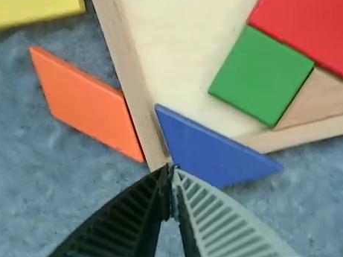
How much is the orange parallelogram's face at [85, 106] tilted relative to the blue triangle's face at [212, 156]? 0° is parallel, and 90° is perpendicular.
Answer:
2°
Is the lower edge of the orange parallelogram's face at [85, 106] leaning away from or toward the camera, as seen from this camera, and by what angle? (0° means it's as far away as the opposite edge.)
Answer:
away by 12°
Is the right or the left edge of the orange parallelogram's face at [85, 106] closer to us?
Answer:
right
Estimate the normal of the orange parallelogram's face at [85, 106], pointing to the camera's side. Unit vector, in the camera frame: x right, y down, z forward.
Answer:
[-0.08, 0.26, -0.96]
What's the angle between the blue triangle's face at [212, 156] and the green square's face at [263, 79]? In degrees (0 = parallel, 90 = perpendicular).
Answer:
0°
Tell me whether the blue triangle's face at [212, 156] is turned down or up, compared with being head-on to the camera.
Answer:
down
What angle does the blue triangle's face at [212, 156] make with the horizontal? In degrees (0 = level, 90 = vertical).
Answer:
2°
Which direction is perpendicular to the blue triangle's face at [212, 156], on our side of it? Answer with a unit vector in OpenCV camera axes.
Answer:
[-0.10, 0.24, -0.97]
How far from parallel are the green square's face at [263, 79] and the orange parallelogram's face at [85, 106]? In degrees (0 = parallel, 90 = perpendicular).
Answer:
1°
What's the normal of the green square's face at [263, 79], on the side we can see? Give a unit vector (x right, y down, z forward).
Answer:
[-0.10, 0.25, -0.96]
